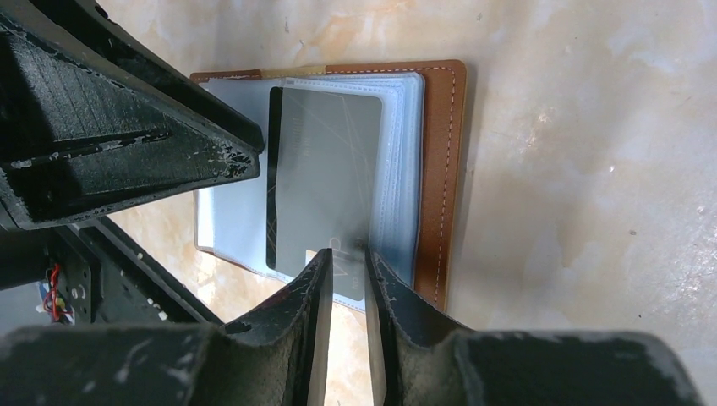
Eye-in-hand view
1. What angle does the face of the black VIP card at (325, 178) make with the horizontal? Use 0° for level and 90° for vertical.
2 degrees
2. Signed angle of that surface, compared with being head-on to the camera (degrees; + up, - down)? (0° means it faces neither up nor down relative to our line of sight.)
-9
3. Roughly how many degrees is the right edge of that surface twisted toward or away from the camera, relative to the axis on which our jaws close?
33 degrees toward the camera
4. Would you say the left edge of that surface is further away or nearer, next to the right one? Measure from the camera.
further away
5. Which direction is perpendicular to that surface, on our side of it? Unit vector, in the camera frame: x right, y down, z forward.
(-0.53, 0.17, -0.83)
